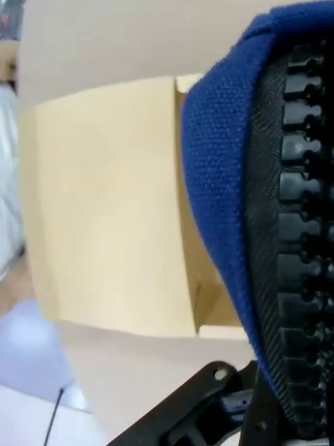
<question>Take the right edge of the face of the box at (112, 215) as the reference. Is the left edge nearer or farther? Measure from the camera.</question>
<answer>farther</answer>
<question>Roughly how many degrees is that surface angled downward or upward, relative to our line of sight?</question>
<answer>down by 16°</answer>
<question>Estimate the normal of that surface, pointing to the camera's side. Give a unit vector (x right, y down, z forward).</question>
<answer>(-0.40, 0.25, -0.88)</answer>
